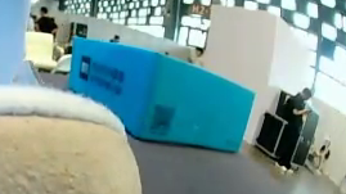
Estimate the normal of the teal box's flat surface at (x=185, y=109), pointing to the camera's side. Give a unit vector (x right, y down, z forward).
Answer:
(0.62, 0.27, -0.74)
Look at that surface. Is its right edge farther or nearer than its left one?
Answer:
Farther
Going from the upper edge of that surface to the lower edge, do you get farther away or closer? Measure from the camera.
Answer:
Farther away
